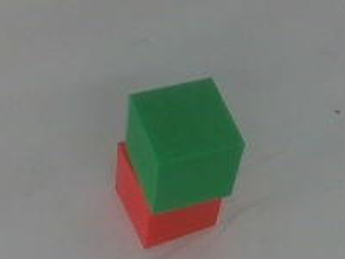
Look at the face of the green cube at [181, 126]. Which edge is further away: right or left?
The right edge.
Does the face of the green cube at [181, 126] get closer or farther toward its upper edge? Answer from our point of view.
Farther.
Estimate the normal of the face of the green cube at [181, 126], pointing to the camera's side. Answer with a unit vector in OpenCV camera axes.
[0.12, -0.60, -0.79]
